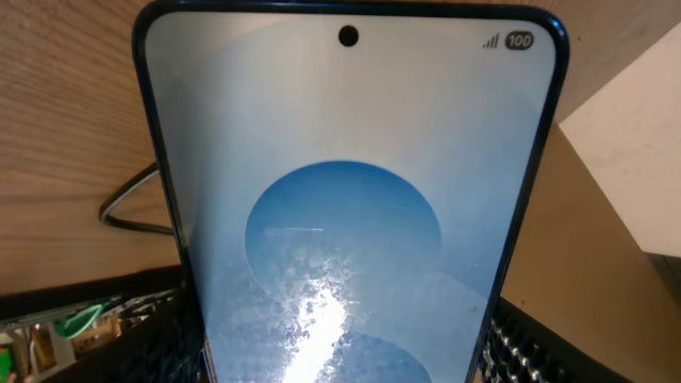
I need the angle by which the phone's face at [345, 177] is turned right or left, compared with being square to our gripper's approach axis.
Left by 2°

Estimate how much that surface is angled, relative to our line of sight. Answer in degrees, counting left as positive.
2

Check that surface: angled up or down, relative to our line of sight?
Down

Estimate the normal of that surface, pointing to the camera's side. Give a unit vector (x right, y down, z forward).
[-0.04, 0.42, -0.91]

